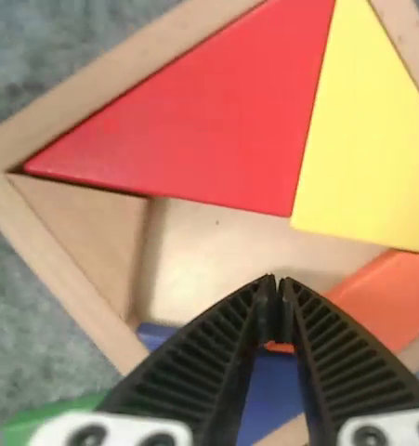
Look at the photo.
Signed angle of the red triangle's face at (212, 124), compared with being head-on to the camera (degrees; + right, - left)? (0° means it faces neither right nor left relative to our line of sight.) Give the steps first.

Normal (right, down, forward): x=-0.12, y=0.16, z=-0.98
Result: -6

